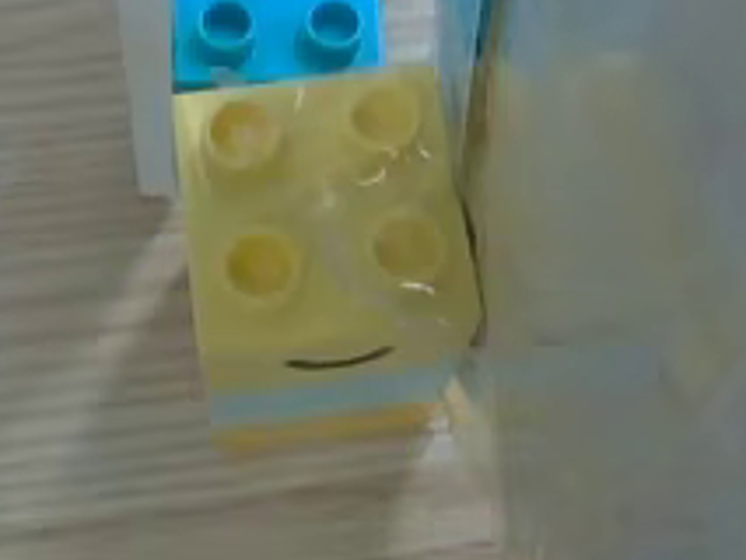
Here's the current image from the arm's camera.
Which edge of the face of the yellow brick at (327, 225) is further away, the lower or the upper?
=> The upper edge.
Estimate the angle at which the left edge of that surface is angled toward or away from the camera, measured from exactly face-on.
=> 0 degrees.
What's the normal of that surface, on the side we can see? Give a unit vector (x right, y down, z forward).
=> (0.04, -0.16, -0.99)
